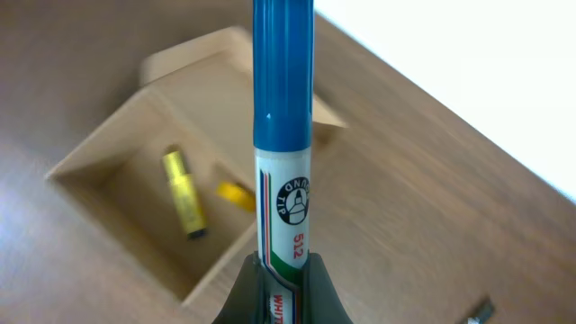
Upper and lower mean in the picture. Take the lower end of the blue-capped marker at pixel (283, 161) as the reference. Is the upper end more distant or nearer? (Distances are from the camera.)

Nearer.

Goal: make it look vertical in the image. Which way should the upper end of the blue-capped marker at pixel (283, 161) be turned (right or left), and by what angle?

Turn it right by 1 degree.

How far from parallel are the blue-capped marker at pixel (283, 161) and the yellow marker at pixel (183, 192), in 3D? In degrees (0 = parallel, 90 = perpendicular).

28 degrees.

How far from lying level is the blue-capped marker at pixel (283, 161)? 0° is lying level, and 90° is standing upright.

23 degrees.

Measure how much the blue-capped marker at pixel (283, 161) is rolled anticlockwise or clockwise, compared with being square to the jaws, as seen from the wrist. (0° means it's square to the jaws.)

Anticlockwise by 1 degree.

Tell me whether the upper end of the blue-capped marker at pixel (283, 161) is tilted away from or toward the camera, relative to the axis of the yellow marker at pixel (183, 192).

Toward the camera.

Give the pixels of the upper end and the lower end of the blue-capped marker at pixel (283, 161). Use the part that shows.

(281, 0) and (285, 322)

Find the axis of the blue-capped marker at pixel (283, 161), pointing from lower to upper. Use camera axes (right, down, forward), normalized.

(-0.01, -0.97, -0.24)

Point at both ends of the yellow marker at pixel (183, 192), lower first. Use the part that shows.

(197, 237) and (169, 148)

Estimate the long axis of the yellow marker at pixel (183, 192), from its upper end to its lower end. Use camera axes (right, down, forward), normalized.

(0.34, 0.93, -0.11)

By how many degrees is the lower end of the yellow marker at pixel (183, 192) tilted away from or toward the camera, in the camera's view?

Toward the camera by 7 degrees.

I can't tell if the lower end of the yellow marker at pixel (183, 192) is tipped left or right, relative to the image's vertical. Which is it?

Right.

